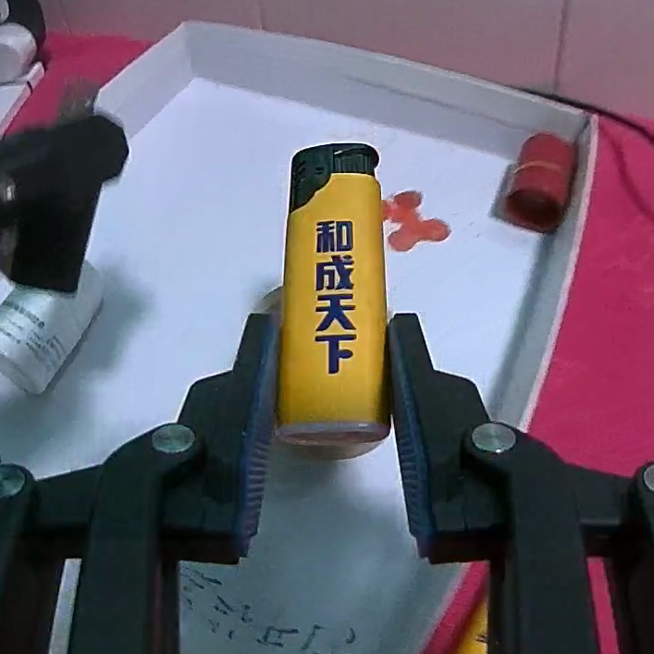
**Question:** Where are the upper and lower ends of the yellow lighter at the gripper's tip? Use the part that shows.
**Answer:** <333, 143> and <335, 457>

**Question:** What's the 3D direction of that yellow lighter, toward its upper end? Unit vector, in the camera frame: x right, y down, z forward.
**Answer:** x=0.00, y=-0.89, z=0.46

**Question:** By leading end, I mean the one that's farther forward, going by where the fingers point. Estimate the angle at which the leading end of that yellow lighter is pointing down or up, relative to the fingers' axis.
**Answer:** 33 deg up

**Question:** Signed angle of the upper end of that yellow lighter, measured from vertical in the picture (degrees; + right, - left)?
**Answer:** 0

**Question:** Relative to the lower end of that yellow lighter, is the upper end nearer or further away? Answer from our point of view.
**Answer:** further away

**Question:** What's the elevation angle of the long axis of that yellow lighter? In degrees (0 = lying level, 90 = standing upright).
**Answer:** 3 deg

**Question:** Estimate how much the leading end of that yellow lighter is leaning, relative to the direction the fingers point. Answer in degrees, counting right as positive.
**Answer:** 0

